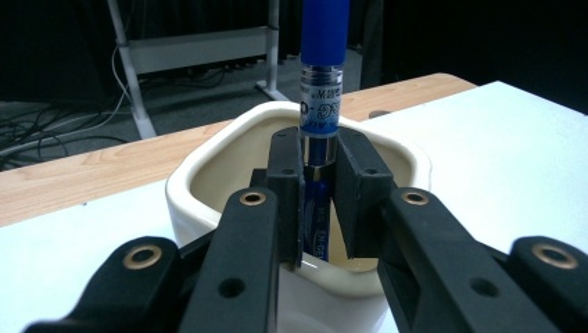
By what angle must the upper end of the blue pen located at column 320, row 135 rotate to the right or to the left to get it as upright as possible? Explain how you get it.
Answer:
Ends: upper column 325, row 0; lower column 315, row 259
Axis, lower to upper (right, down, forward): (-0.01, -0.86, -0.51)
Up: (0.06, -0.78, -0.62)
Result: Turn it right by 5 degrees.
